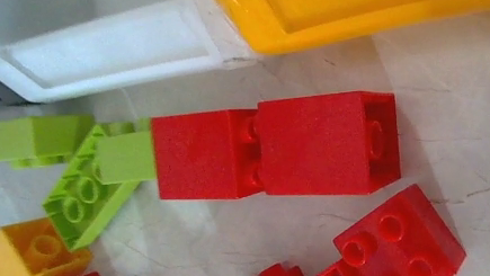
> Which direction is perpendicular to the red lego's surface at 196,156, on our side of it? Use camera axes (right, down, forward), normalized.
x=-0.60, y=0.07, z=-0.80
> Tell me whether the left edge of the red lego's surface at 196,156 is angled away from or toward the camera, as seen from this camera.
Away.
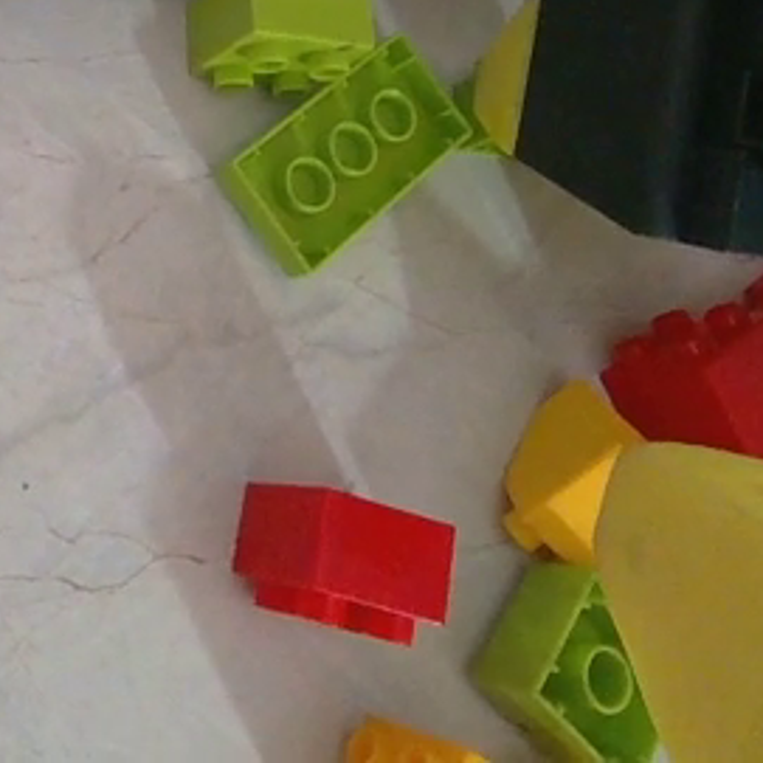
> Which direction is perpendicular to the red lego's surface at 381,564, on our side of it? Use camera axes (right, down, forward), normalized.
x=0.55, y=-0.10, z=-0.83
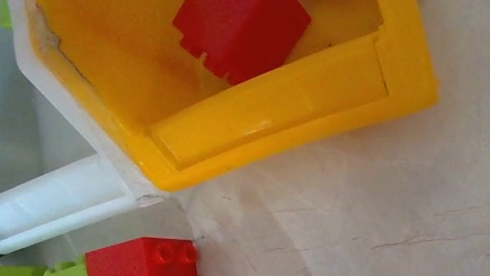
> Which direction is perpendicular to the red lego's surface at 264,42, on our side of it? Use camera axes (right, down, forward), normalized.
x=0.54, y=0.56, z=-0.63
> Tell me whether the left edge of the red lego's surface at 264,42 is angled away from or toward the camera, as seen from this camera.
Toward.
